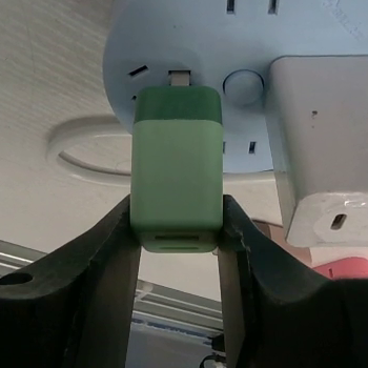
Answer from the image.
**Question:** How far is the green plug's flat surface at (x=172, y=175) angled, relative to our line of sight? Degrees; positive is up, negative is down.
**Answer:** 10

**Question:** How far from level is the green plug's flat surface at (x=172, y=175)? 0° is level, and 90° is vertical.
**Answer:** 63°

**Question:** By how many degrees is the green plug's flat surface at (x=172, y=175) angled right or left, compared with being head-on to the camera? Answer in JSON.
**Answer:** {"direction": "left", "degrees": 6}

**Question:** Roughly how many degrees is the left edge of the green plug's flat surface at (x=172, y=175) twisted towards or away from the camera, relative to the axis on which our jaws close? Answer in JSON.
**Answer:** {"direction": "away", "degrees": 2}

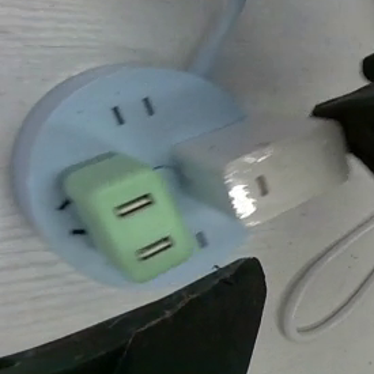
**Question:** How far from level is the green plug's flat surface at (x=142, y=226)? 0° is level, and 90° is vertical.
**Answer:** 4°

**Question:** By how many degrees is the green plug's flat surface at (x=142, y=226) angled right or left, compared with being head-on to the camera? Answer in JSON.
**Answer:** {"direction": "right", "degrees": 17}

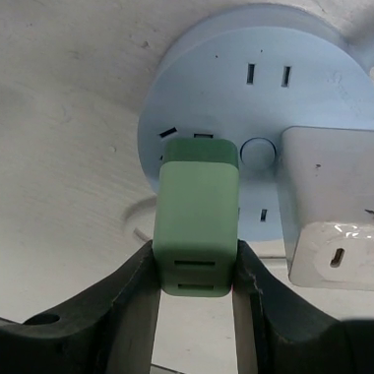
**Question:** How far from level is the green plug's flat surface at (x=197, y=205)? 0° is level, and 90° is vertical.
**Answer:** 64°

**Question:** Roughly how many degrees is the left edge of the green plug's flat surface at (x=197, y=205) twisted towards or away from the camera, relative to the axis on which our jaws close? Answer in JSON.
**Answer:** {"direction": "away", "degrees": 2}

